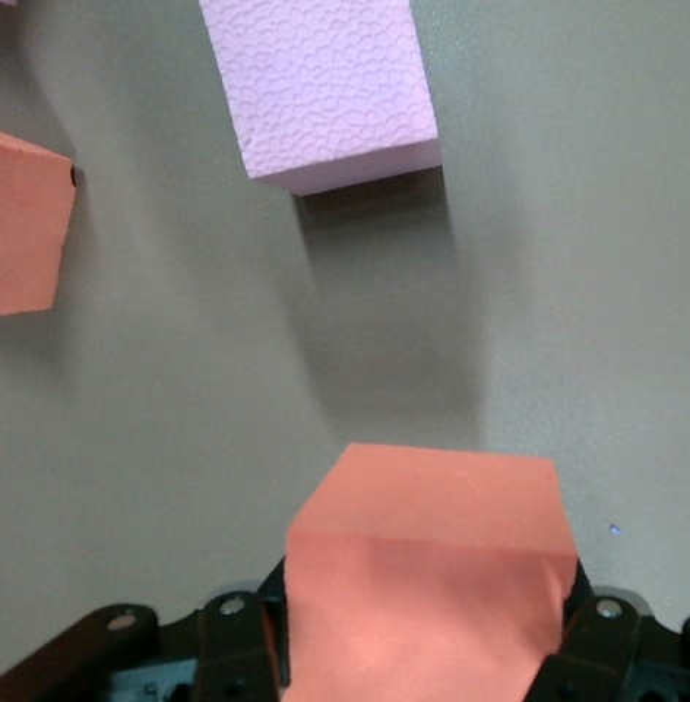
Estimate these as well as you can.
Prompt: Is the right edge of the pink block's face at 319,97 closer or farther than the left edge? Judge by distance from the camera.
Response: Closer

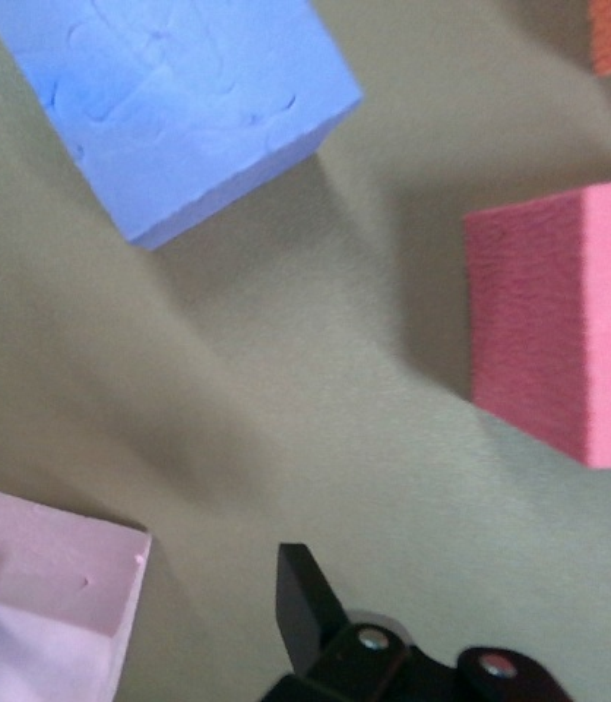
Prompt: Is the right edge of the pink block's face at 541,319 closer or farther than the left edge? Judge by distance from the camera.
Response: Closer

